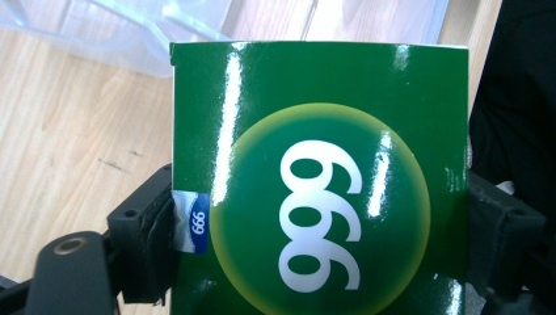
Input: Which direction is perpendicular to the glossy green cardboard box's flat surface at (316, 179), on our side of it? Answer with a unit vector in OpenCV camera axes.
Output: [-0.05, 0.03, -1.00]
